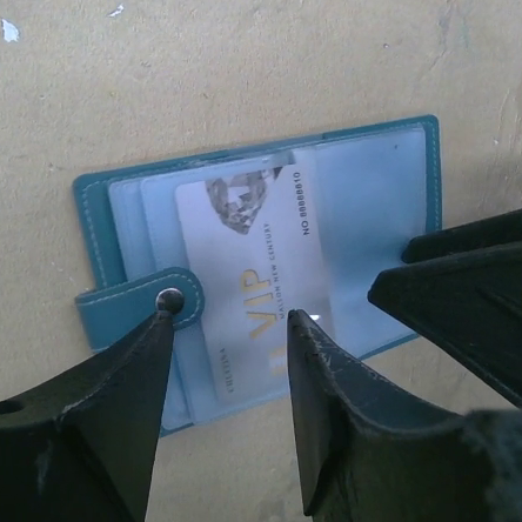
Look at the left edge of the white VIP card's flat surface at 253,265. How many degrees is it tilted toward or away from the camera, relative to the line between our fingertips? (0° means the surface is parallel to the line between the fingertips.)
22° toward
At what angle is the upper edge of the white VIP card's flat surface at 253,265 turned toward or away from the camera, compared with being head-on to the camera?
8° toward
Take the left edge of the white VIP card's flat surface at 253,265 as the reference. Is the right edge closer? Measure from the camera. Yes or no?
No
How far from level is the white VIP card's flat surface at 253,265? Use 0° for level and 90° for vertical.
1°
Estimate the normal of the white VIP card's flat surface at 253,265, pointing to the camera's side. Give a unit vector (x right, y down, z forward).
[0.39, 0.12, -0.91]
